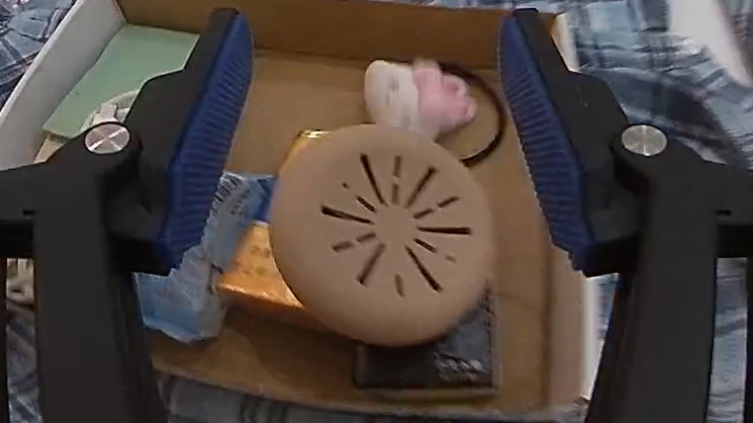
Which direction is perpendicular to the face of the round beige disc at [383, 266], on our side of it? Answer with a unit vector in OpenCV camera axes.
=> (0.42, -0.32, -0.85)
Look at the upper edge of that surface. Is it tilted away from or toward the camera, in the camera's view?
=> Away from the camera.
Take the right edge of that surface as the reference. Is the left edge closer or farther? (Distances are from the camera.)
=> Closer.
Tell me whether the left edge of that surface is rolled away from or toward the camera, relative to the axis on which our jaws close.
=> Toward the camera.
